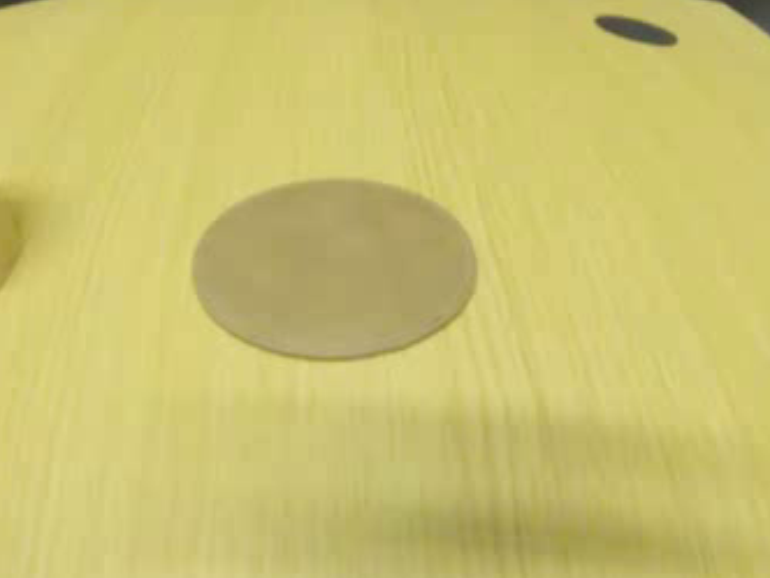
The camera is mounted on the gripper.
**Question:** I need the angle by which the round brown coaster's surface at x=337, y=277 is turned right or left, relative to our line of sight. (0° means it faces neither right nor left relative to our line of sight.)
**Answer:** 0°

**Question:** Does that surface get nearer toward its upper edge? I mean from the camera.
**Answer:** no

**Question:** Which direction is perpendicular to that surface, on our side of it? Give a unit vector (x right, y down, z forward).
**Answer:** [0.06, -0.69, -0.73]

